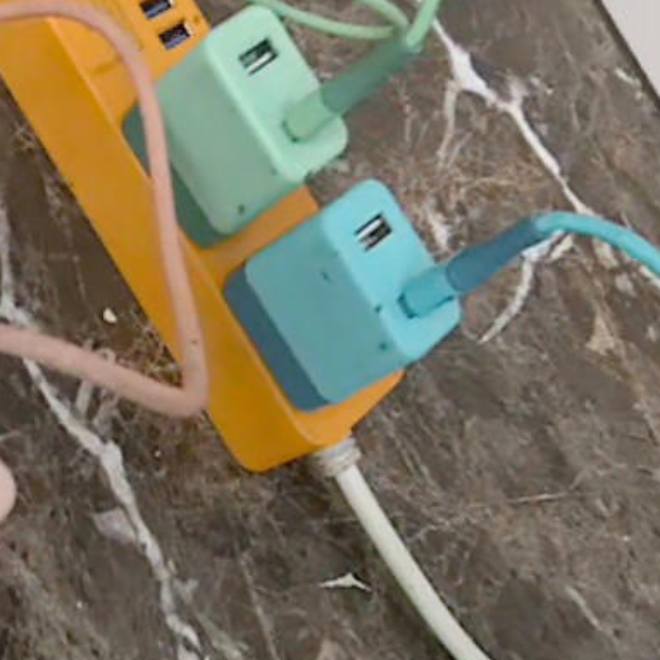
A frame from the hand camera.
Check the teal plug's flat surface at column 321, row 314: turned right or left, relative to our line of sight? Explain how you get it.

Normal (right, down, forward): (-0.55, 0.47, -0.70)
Result: Left

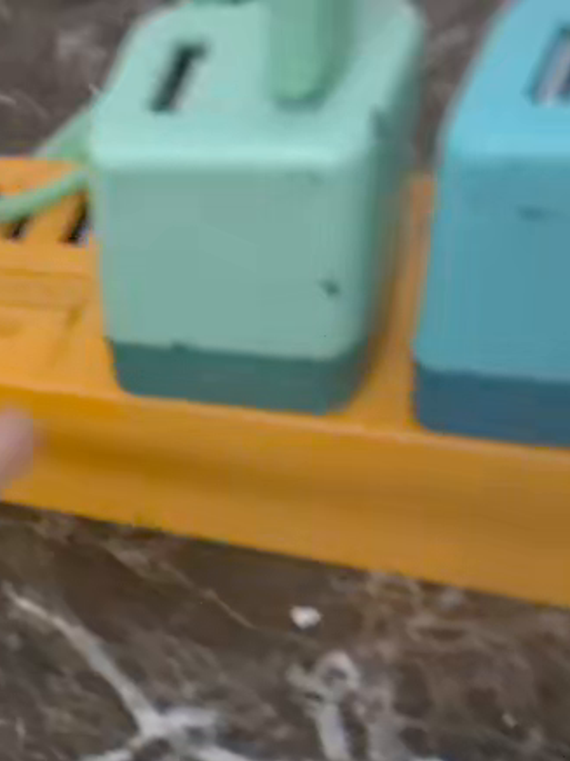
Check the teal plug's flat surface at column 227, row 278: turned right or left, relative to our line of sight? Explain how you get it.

Normal (right, down, forward): (-0.28, 0.71, -0.65)
Result: Left

